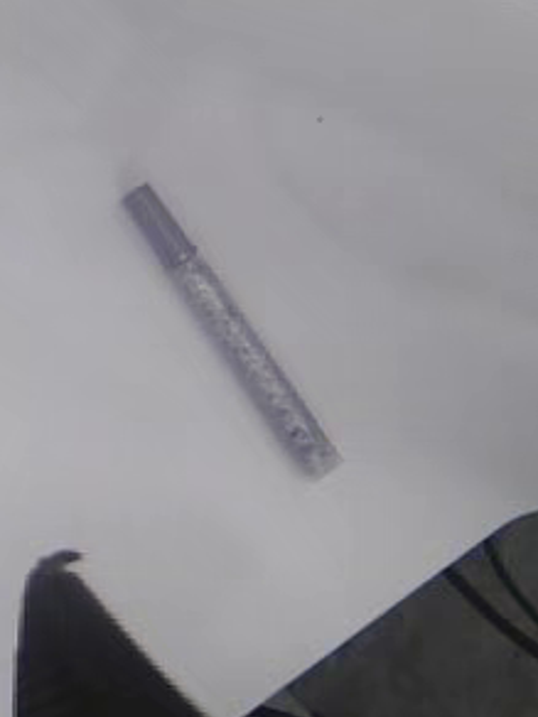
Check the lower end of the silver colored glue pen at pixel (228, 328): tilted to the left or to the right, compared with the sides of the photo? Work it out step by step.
Ends: lower (328, 473); upper (133, 190)
Result: To the right
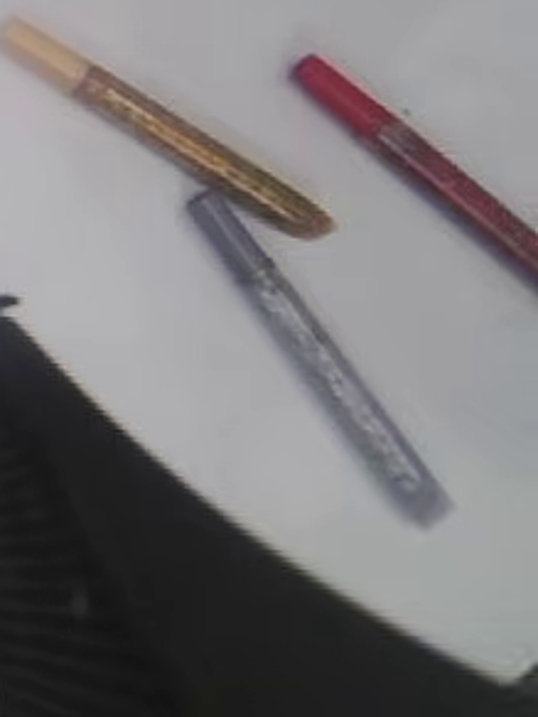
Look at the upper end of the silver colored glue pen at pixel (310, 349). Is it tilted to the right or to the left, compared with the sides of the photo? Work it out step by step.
Ends: upper (199, 196); lower (433, 522)
Result: To the left
